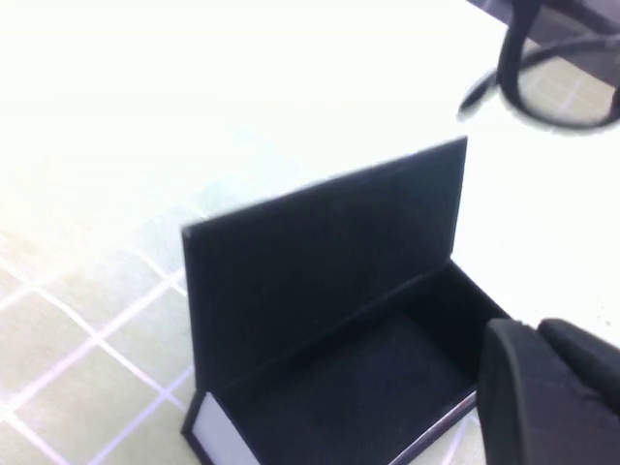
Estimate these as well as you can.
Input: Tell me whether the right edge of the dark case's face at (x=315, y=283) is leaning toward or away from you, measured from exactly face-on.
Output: Away
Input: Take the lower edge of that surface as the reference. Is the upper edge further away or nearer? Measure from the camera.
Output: Nearer
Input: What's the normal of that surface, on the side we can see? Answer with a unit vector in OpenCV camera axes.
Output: x=0.67, y=0.41, z=-0.62
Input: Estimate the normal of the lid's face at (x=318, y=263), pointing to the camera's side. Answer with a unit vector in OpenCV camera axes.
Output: x=0.67, y=0.40, z=-0.62
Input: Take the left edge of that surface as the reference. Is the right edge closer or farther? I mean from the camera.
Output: Farther
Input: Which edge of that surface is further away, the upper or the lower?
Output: Lower
